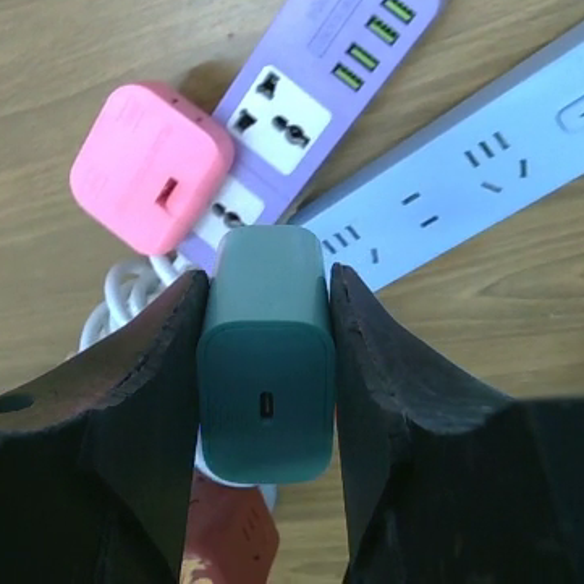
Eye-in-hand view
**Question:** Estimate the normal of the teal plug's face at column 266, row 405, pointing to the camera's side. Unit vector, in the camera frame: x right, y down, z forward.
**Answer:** [-0.01, 0.52, -0.85]

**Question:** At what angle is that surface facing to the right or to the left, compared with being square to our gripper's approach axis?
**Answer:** 0 deg.

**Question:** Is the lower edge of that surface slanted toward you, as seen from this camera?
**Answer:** Nope.

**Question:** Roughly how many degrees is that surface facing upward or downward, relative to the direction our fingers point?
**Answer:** 27 deg up.

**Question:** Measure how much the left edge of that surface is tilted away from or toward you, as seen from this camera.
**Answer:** 3 deg away.

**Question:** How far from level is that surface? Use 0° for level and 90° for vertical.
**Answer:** 16 deg.

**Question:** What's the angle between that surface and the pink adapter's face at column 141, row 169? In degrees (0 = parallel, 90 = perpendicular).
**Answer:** 15 deg.

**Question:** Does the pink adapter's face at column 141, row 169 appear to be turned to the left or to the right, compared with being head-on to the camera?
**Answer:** Left.

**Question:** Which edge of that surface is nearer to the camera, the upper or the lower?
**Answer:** Upper.

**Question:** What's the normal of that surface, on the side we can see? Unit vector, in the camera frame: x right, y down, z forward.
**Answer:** [-0.25, 0.43, -0.87]

